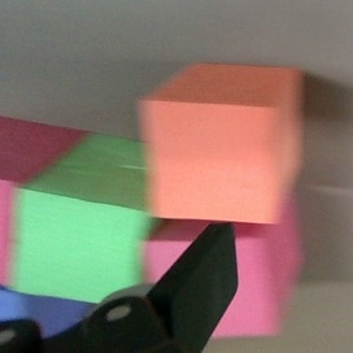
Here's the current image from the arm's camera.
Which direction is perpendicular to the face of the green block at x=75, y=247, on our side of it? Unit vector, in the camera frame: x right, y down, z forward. x=-0.36, y=0.46, z=-0.82
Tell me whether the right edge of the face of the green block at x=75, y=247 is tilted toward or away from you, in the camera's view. toward
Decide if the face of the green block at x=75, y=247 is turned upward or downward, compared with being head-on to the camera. down
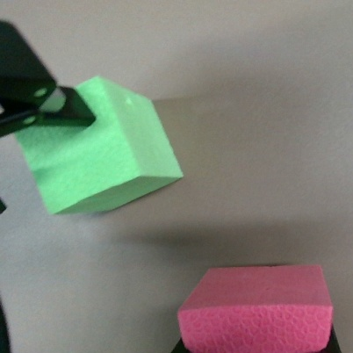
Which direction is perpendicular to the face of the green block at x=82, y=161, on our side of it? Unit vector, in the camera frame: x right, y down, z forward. x=-0.43, y=0.04, z=-0.90
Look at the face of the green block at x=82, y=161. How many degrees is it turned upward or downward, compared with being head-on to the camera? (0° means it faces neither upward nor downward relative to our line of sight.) down by 1°
